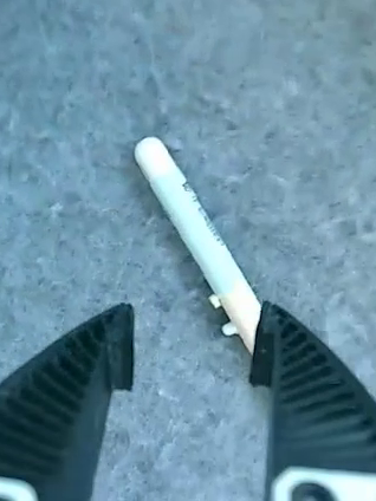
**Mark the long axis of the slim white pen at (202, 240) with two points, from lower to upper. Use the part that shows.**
(265, 344) and (141, 140)

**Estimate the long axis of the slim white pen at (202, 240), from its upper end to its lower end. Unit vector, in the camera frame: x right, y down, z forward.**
[0.51, 0.86, 0.04]

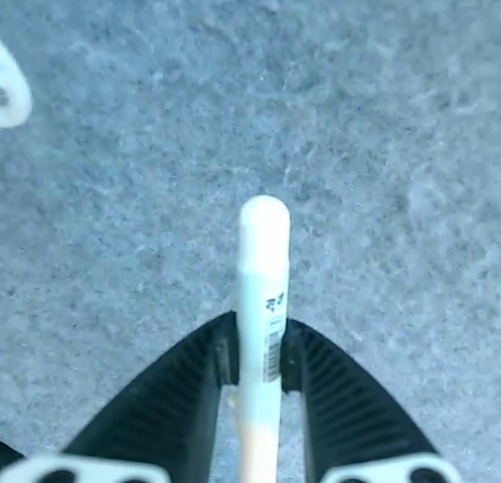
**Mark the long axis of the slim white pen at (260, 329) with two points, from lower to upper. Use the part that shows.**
(256, 482) and (264, 195)

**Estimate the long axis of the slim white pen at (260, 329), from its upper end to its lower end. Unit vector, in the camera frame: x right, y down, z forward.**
[-0.01, 0.91, 0.42]

